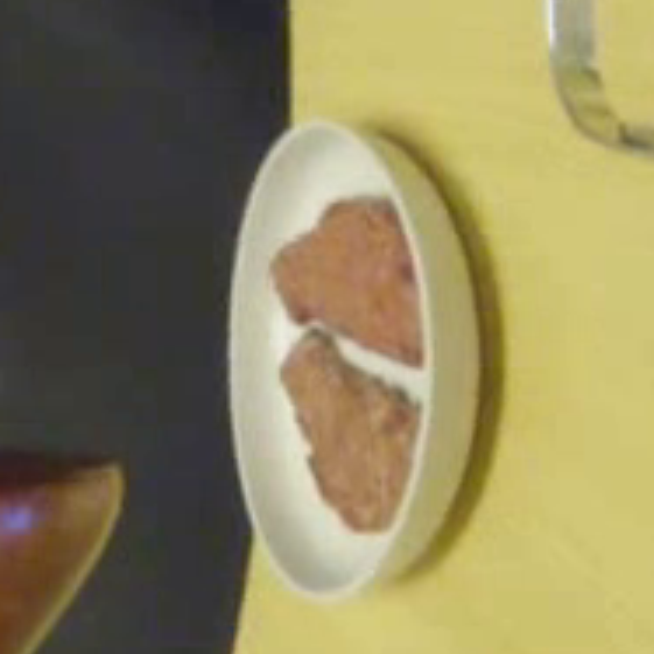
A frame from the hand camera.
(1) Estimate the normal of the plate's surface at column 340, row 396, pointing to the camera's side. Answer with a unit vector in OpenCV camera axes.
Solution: x=-0.85, y=-0.01, z=-0.53
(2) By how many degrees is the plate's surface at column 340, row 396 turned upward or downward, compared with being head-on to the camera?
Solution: 2° down.
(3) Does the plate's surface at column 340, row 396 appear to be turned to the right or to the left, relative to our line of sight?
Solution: Left.
